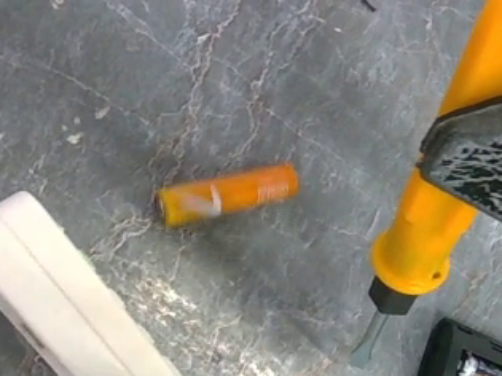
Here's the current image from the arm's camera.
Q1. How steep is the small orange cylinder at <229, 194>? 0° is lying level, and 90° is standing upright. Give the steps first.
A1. Ends: right <297, 179>; left <159, 208>
Axis, left to right (right, down, forward): x=0.88, y=-0.19, z=0.44
Up: x=0.37, y=-0.17, z=-0.91
Result: 3 degrees.

